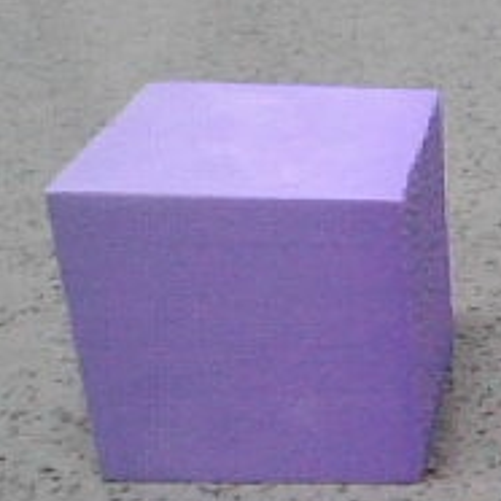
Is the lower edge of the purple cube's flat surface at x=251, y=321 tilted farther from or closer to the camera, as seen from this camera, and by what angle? farther from the camera by 28°
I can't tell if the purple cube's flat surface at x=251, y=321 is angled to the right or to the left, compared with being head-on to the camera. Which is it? to the left
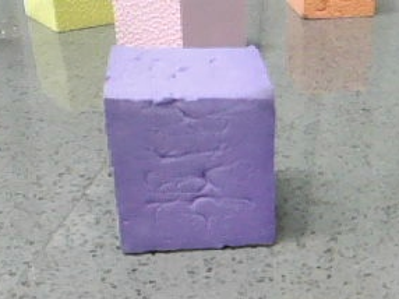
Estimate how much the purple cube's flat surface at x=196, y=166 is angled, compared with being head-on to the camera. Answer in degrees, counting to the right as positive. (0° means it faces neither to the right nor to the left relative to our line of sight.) 3
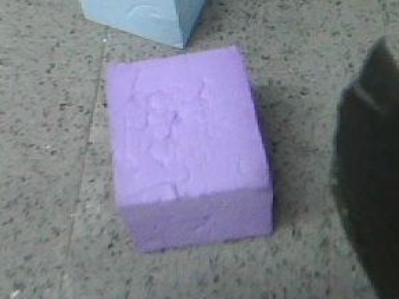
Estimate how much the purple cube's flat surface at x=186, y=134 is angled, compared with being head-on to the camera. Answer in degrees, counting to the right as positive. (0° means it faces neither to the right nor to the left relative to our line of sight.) -4
